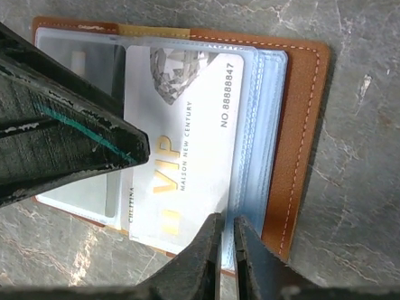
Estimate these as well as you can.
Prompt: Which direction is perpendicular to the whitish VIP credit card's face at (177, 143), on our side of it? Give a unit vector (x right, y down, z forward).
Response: [-0.47, 0.14, -0.87]

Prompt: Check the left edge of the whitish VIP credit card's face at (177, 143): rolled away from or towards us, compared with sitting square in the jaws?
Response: away from us

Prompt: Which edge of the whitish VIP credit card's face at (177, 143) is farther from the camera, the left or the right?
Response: the left edge

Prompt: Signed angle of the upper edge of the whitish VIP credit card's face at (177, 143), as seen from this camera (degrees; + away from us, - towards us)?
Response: -8

